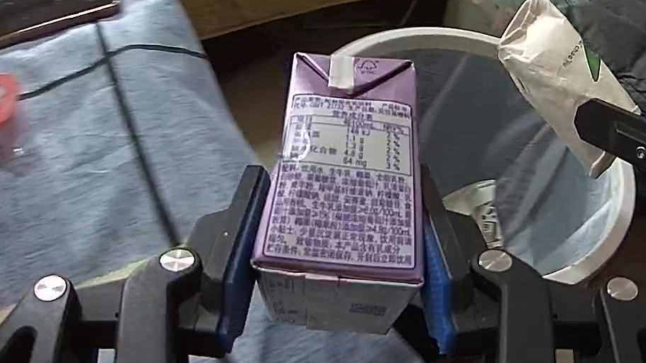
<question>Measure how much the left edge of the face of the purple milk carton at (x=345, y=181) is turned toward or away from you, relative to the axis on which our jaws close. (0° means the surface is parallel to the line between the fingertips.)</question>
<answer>Toward by 3 deg</answer>
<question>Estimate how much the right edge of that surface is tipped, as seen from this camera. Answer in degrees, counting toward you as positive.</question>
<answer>-6</answer>
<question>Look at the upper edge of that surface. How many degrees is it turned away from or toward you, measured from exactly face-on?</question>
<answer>Away by 30 deg</answer>
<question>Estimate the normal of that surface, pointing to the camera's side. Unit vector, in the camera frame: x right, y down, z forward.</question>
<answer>[0.05, -0.50, -0.86]</answer>
